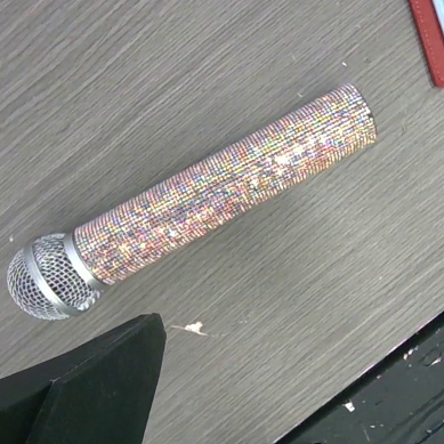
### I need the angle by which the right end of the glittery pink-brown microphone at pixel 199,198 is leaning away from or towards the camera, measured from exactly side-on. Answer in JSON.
{"direction": "towards", "degrees": 5}

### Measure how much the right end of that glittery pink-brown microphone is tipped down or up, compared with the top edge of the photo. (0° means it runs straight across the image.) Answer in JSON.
{"direction": "up", "degrees": 30}

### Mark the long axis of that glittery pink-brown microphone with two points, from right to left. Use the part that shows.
366,103 and 16,303

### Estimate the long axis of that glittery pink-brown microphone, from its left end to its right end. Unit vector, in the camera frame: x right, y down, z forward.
x=0.86, y=-0.50, z=-0.07

